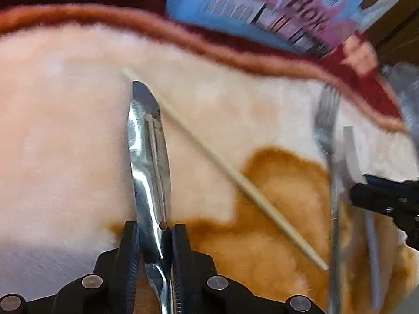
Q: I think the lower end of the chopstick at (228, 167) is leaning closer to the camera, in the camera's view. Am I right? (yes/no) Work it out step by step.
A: Ends: lower (324, 272); upper (123, 68)
Axis, upper to lower (right, down, forward): x=0.71, y=0.70, z=0.07
Result: no
